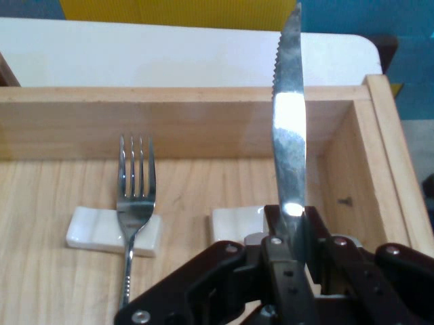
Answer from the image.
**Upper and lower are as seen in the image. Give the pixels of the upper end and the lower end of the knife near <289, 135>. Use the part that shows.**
<288, 4> and <291, 261>

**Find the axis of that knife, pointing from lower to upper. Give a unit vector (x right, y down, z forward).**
[0.02, -0.98, 0.21]

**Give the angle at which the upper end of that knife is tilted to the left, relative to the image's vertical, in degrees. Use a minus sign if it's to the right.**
1

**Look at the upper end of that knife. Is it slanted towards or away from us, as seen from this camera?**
away

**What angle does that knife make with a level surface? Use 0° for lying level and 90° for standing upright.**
23 deg

